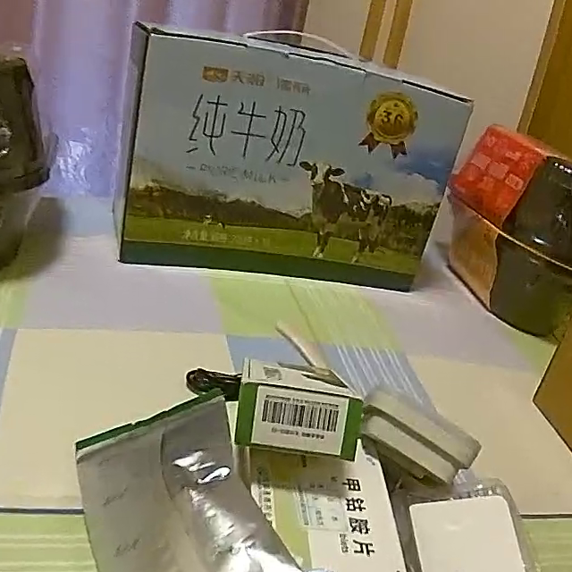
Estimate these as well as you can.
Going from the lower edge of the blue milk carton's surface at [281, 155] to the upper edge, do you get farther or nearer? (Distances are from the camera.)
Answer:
Nearer
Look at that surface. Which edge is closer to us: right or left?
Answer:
Left
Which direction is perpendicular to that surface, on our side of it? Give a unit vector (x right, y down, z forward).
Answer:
(0.29, 0.45, -0.84)
